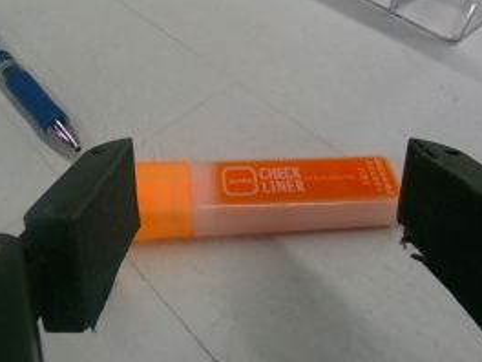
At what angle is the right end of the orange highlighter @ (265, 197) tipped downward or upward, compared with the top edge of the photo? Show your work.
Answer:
Ends: right (399, 188); left (136, 206)
Result: Up by 4°
